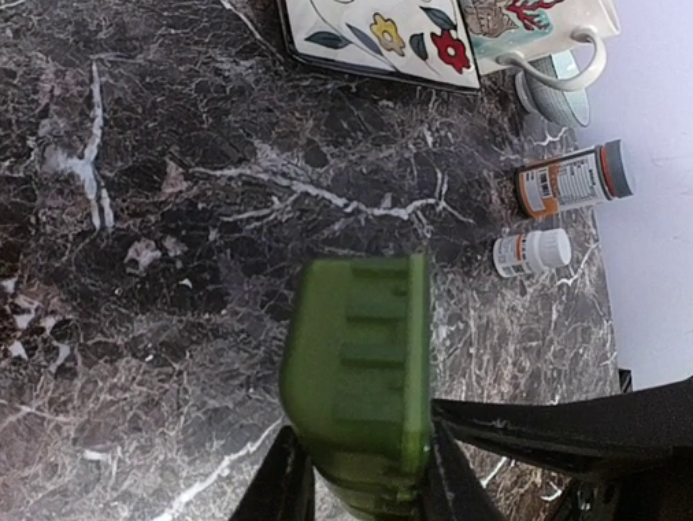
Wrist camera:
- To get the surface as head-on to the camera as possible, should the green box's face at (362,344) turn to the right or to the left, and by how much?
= turn it to the right by 9°
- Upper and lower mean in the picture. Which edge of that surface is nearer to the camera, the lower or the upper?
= the lower edge
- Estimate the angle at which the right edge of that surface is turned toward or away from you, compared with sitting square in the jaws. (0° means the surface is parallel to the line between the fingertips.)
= toward me by 8°
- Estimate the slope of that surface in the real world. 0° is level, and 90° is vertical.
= 59°
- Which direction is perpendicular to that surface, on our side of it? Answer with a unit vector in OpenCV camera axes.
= [-0.17, -0.59, -0.79]
